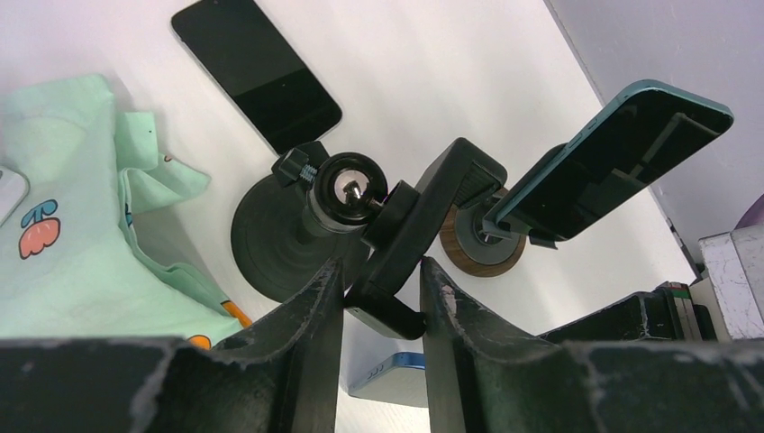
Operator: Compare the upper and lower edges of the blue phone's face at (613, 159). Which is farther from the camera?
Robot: lower
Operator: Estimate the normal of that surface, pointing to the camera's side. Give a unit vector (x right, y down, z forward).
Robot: (-0.09, 0.81, -0.58)
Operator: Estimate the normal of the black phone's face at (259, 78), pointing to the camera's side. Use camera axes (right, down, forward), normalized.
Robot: (0.30, -0.13, -0.95)
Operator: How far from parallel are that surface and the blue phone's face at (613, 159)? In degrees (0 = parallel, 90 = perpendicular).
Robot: 66°
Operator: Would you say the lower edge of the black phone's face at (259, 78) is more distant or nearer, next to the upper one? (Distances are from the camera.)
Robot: nearer
